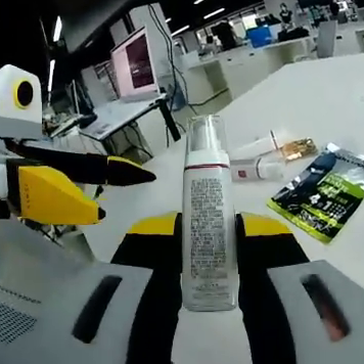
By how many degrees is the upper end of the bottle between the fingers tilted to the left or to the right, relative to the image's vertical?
2 deg left
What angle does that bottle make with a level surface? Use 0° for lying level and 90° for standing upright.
30 deg
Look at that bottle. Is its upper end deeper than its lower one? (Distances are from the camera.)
yep
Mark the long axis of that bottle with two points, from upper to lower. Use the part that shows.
(203, 116) and (211, 310)
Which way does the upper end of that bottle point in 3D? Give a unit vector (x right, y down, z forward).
(0.03, -0.92, 0.39)
